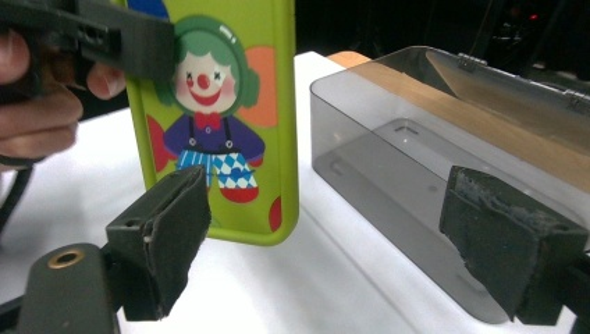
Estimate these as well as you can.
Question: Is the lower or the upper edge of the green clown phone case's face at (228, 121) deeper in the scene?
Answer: lower

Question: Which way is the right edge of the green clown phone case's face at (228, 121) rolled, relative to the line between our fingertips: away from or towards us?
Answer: towards

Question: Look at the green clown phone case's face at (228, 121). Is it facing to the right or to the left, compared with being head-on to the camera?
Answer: left

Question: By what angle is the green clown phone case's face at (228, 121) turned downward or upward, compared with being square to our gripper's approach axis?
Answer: down by 1 degree

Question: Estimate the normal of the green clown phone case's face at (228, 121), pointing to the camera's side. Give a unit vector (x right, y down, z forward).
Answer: [-0.32, 0.31, -0.90]

